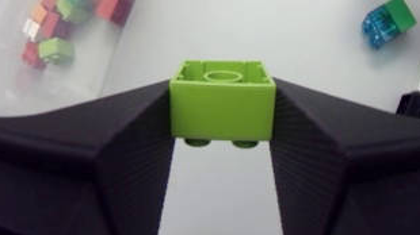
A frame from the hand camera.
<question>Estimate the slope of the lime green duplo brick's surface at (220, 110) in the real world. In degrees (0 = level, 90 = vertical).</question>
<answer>25°.</answer>
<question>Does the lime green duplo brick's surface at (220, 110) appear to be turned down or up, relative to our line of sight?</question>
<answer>Down.</answer>
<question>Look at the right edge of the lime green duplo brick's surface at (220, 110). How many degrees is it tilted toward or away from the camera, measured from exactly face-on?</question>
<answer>Toward by 3°.</answer>
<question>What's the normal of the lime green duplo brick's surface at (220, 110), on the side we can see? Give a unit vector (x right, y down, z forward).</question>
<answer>(-0.07, 0.39, -0.92)</answer>
